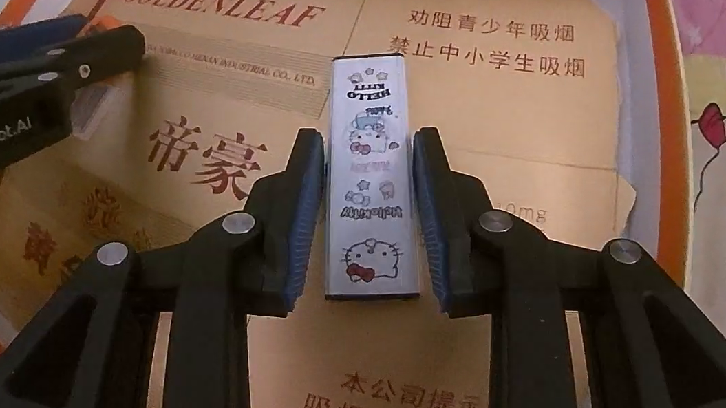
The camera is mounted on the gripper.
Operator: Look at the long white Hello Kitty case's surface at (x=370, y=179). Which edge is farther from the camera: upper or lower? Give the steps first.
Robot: Normal (right, down, forward): [-0.14, -0.22, -0.97]
Result: upper
